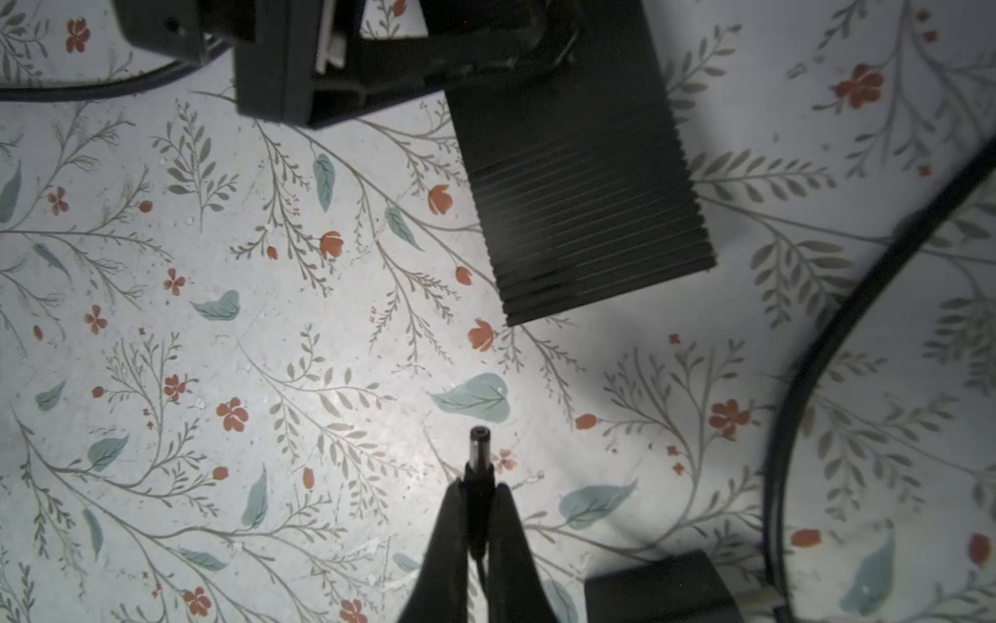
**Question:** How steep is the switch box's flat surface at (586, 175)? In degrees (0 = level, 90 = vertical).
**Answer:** 1 deg.

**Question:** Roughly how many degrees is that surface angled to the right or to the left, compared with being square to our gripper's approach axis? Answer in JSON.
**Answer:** {"direction": "left", "degrees": 12}

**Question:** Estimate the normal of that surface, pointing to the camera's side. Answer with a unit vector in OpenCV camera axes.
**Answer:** x=-0.13, y=0.08, z=-0.99

